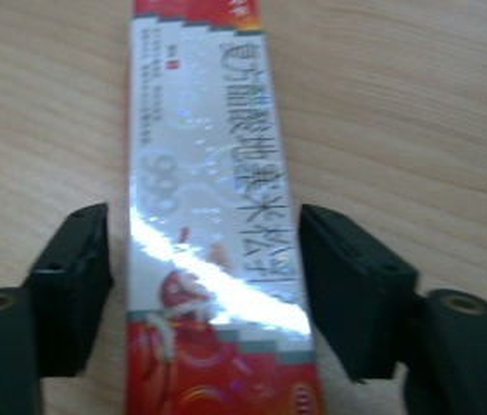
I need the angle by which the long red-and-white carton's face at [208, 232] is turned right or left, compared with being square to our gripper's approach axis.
2° left
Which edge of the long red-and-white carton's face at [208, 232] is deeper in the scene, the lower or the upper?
upper
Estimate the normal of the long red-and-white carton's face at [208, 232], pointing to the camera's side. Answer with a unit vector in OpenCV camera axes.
x=0.16, y=-0.38, z=-0.91
